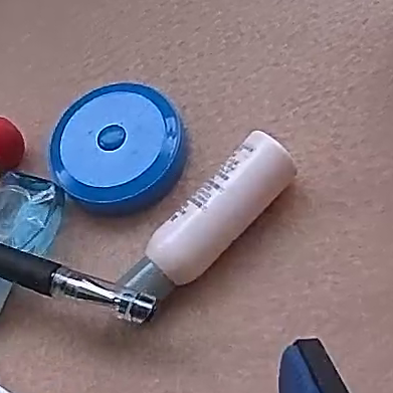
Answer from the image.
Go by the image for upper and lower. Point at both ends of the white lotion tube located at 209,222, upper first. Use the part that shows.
282,146 and 136,296
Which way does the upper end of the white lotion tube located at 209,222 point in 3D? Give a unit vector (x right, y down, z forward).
(0.70, -0.71, 0.10)
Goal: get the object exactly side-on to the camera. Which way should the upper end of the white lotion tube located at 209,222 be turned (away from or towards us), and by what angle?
Turn it towards us by 5°.
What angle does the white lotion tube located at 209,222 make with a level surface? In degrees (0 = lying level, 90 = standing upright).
4°.
